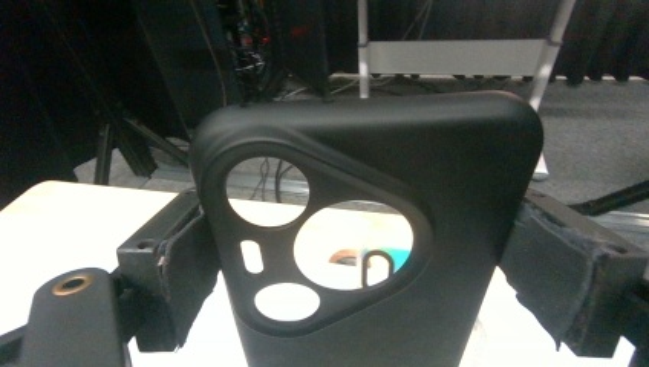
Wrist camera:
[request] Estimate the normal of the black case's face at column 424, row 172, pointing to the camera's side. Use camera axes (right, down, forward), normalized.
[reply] (0.04, 0.42, -0.91)
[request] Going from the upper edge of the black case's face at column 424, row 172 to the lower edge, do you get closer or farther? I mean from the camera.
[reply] farther
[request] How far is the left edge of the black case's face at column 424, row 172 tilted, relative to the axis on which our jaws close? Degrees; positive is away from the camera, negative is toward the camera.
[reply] -2
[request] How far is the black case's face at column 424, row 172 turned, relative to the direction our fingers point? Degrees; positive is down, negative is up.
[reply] 7
